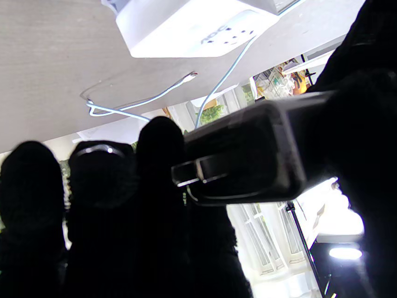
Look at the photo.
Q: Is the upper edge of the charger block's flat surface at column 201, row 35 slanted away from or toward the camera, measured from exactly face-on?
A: toward
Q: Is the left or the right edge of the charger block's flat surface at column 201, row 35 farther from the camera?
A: right
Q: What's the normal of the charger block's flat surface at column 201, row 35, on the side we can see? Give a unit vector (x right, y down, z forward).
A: [0.38, 0.92, 0.04]
